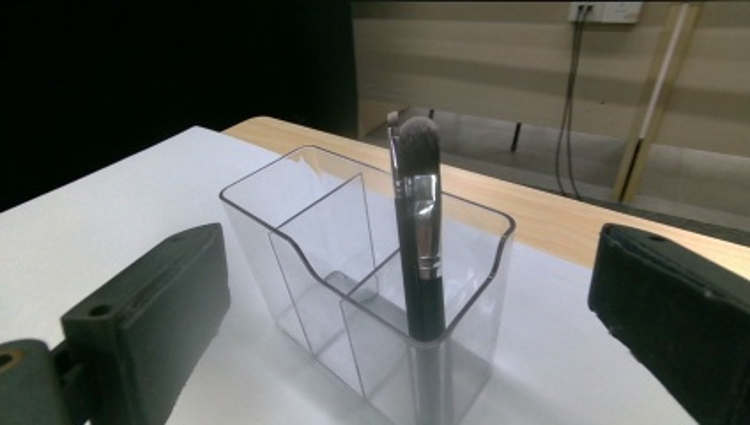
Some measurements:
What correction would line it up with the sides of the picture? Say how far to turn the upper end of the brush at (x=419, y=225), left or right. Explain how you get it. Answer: Ends: upper (x=414, y=112); lower (x=424, y=340)
Result: turn it right by 2 degrees
